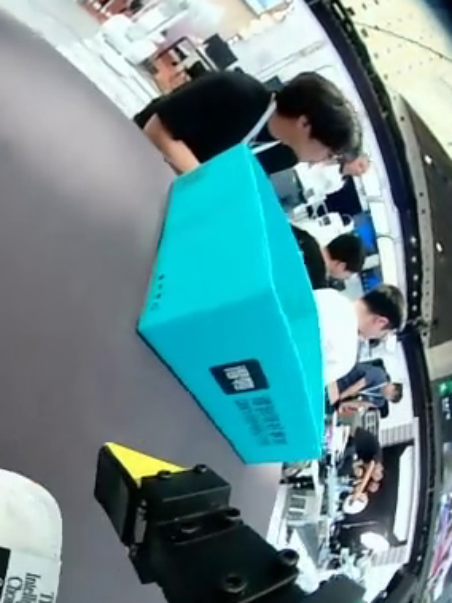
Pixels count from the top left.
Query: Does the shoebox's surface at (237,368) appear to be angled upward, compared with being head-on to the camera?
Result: no
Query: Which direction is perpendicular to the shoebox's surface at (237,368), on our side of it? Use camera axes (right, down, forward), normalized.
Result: x=-0.04, y=0.71, z=-0.71
